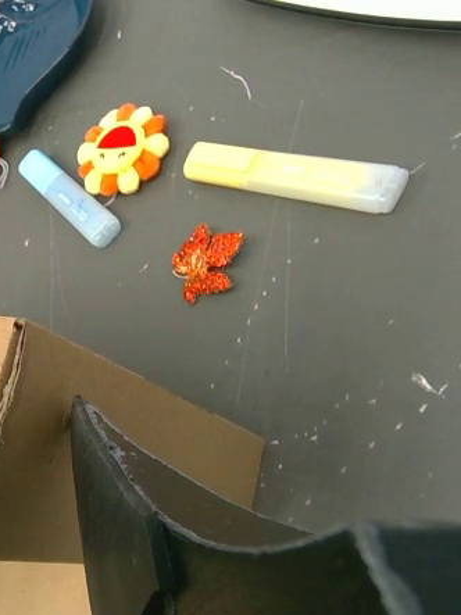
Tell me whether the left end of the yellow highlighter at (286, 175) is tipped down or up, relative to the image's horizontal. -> Up
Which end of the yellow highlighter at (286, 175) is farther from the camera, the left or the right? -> The left end
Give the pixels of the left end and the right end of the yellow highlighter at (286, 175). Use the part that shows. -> (185, 159) and (402, 194)
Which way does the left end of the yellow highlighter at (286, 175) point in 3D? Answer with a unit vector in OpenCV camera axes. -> x=-0.84, y=-0.33, z=0.43
